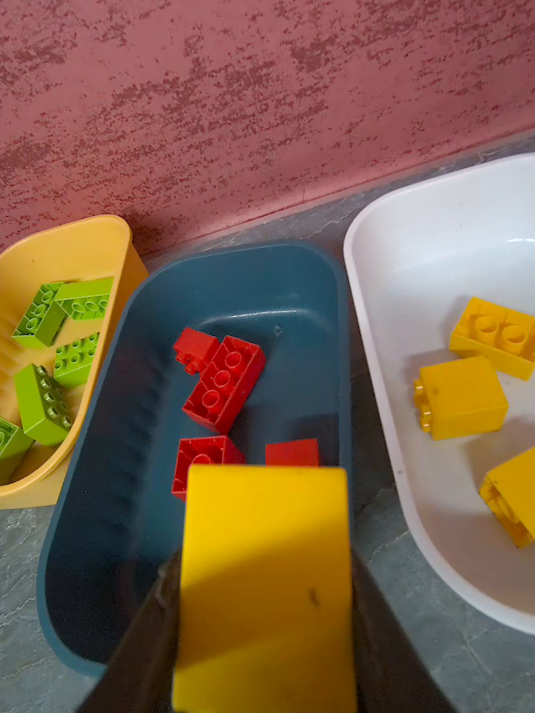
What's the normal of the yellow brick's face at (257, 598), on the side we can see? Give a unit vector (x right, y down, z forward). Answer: (-0.02, -0.28, -0.96)
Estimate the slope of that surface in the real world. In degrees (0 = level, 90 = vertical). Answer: 22°
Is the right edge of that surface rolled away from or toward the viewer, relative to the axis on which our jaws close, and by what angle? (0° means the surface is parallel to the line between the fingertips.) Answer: Toward by 3°
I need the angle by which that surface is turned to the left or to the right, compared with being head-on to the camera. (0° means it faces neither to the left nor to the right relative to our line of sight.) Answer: Left by 3°
